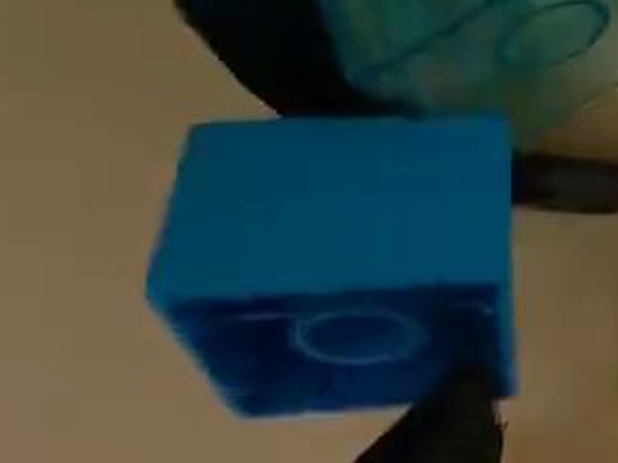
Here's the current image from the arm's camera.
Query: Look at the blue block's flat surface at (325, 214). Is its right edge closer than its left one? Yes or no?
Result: yes
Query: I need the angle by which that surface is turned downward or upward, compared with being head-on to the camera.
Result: 27° upward
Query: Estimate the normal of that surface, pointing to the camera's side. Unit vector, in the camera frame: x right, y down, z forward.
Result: [-0.28, -0.42, -0.86]
